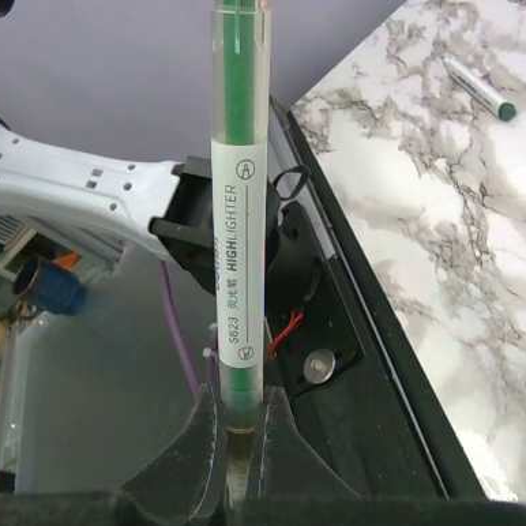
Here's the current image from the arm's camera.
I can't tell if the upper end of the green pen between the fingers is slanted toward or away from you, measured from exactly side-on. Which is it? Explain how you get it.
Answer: Ends: upper <241, 0>; lower <239, 432>
Axis, lower to upper (right, down, forward): (0.03, -0.90, -0.44)
Result: Toward.
